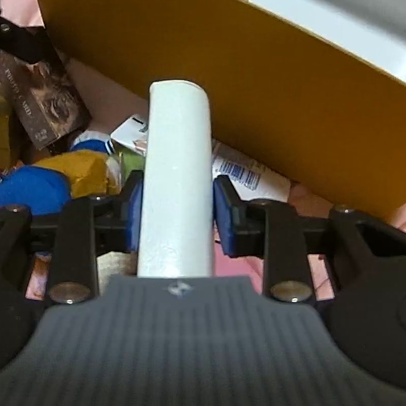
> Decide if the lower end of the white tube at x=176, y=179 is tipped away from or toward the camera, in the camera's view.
toward the camera
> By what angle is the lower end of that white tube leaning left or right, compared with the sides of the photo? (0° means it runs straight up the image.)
2 degrees left
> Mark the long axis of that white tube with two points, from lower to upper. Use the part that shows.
x=173, y=278 and x=179, y=80
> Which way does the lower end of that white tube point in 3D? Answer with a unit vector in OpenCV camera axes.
x=0.00, y=0.95, z=-0.32
